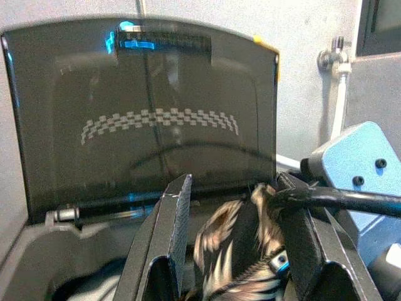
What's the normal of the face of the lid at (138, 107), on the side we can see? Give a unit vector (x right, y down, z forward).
[0.35, 0.26, -0.90]
